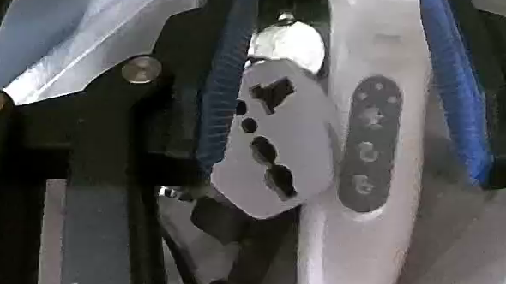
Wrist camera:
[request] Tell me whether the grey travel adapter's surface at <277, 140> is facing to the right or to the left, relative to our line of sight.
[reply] left
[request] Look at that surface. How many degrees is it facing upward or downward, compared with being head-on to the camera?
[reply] 4° down
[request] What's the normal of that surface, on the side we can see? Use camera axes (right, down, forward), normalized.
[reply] (-0.21, 0.06, -0.98)
